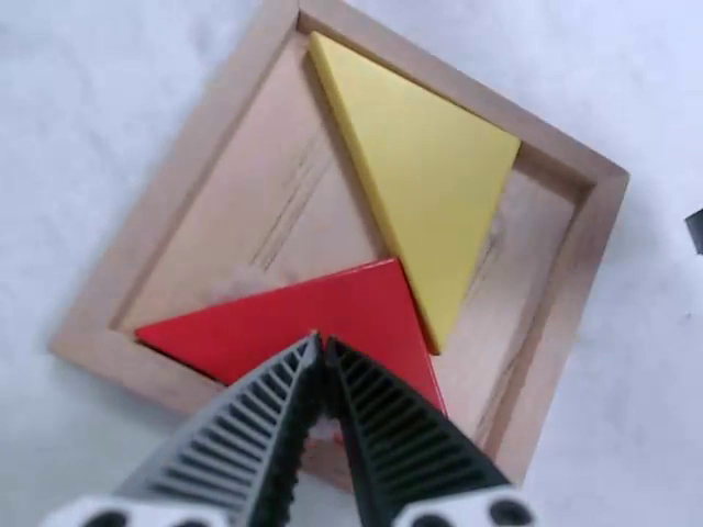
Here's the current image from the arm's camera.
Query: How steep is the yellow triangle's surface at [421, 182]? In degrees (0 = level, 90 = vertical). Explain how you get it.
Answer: Normal (right, down, forward): (0.19, -0.20, -0.96)
Up: (0.19, -0.20, -0.96)
Result: 0°
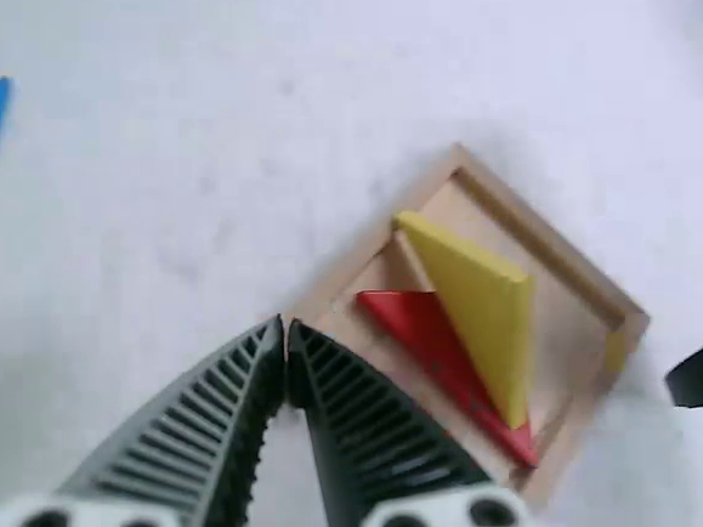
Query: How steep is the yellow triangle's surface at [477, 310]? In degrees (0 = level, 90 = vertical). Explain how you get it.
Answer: Normal (right, down, forward): (-0.84, 0.33, -0.44)
Up: (0.22, -0.31, -0.93)
Result: 83°
